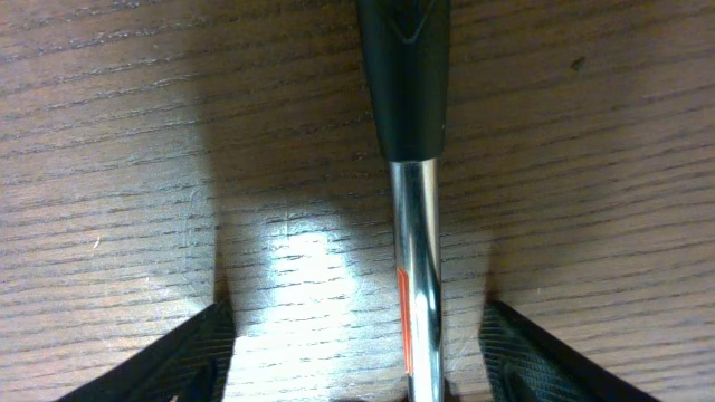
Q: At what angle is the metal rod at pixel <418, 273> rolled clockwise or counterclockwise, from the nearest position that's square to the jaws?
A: 7 deg counterclockwise
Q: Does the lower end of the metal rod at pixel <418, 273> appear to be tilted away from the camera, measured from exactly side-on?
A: yes
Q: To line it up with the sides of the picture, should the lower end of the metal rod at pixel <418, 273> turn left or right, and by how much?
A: turn it 3 deg left
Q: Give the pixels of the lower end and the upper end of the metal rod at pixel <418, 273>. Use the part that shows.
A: <426, 401> and <411, 160>
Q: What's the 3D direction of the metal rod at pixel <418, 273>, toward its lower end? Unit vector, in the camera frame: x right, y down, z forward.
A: [0.12, 0.90, 0.42]
